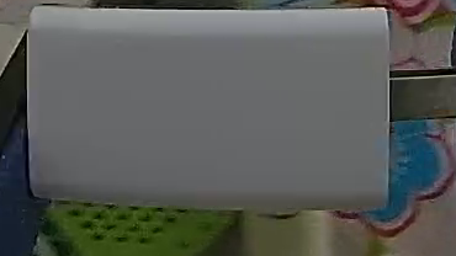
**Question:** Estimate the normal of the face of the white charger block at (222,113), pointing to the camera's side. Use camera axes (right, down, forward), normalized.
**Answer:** x=-0.08, y=0.10, z=-0.99

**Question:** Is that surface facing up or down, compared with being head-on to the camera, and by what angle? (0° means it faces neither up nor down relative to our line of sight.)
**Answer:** 4° down

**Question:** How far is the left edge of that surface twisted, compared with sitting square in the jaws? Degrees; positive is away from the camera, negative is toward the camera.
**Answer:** 2

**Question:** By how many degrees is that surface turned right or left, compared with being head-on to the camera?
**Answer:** 5° left

